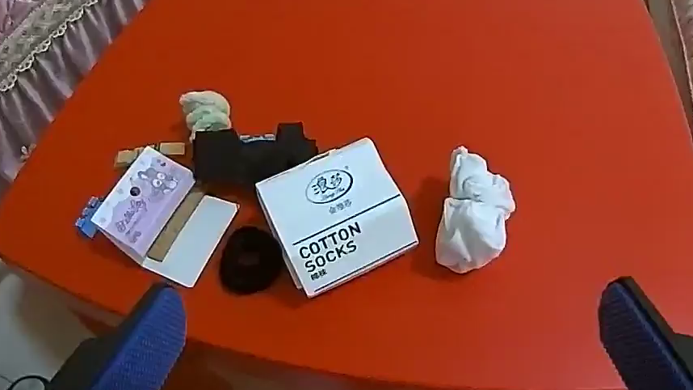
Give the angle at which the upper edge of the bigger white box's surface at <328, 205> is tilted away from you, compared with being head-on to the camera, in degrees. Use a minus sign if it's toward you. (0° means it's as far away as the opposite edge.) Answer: 19
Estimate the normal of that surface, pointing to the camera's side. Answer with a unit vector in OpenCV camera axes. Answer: (0.02, -0.34, -0.94)
